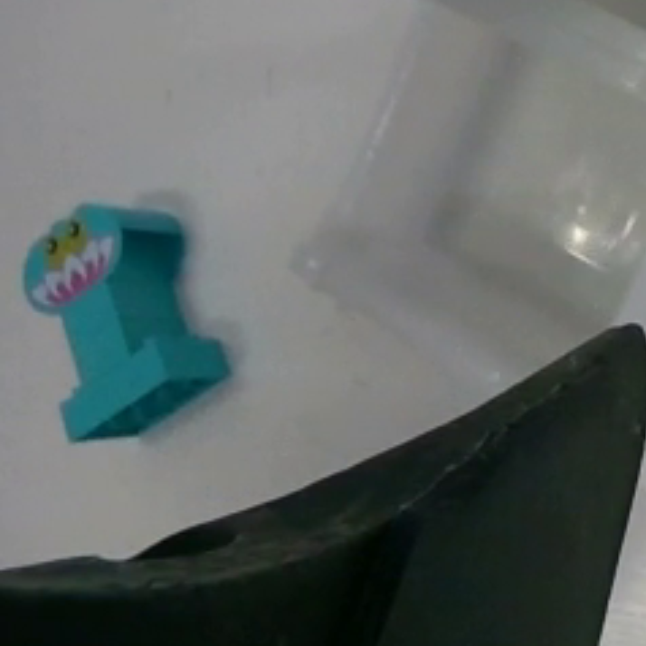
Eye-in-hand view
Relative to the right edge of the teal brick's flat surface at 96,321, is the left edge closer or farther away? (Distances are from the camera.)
farther away

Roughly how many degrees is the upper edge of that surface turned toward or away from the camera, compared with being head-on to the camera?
4° away

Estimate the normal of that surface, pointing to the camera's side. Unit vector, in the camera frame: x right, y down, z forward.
(-0.70, -0.03, -0.72)

